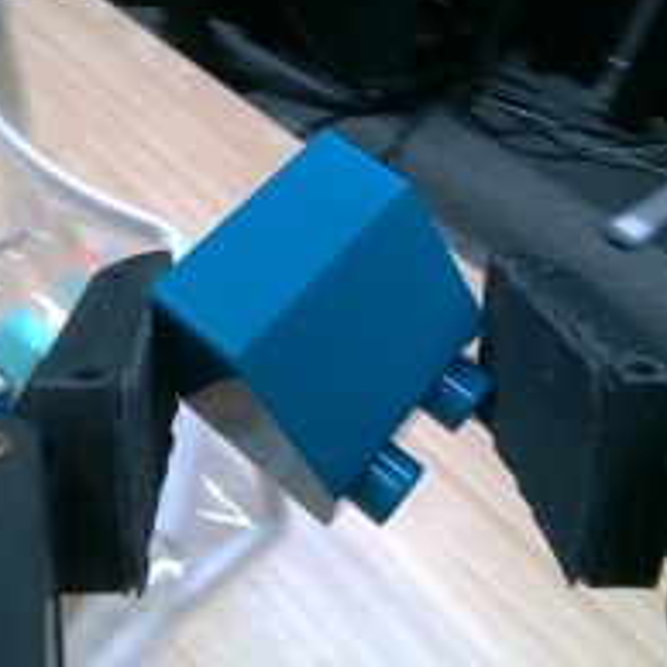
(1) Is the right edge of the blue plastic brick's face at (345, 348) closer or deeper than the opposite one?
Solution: Deeper.
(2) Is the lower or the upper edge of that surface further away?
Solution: Lower.
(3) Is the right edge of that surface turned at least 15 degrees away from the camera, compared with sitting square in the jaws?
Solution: Yes.
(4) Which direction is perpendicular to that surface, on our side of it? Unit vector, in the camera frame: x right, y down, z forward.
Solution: x=0.56, y=0.23, z=-0.80
